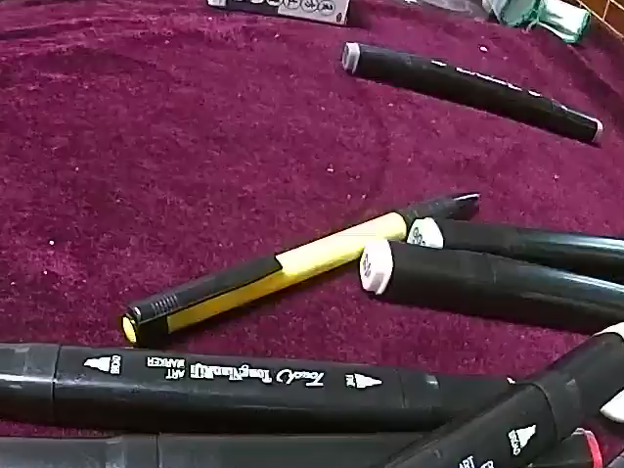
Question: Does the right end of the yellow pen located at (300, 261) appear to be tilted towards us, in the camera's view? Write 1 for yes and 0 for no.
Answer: 0

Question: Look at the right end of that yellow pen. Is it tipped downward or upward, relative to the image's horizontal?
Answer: up

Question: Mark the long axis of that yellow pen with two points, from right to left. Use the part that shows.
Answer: (476, 192) and (123, 333)

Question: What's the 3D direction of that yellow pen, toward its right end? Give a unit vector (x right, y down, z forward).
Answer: [0.75, -0.28, 0.60]

